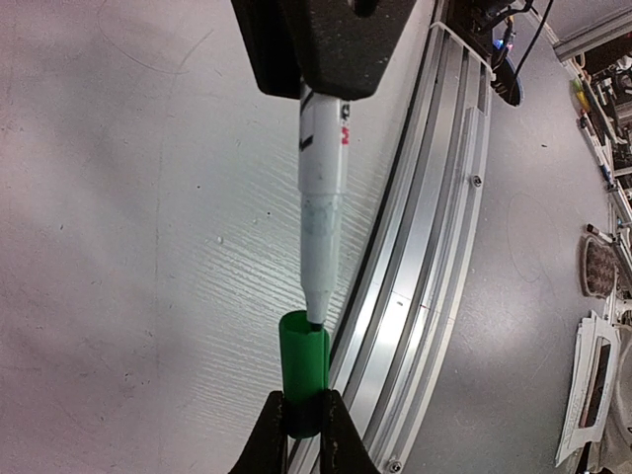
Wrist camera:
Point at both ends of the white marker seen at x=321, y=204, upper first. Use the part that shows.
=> x=325, y=83 and x=317, y=325
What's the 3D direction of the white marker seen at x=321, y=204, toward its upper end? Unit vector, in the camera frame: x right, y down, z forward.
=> x=0.03, y=-0.94, z=-0.35
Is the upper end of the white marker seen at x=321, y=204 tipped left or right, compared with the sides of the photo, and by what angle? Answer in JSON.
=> {"direction": "right", "degrees": 2}
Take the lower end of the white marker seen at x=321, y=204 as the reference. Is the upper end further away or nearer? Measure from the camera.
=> Nearer.
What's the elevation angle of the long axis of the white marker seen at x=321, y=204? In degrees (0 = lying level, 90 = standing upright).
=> 26°.
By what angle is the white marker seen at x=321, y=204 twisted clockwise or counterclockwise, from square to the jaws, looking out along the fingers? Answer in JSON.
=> {"direction": "clockwise", "degrees": 1}
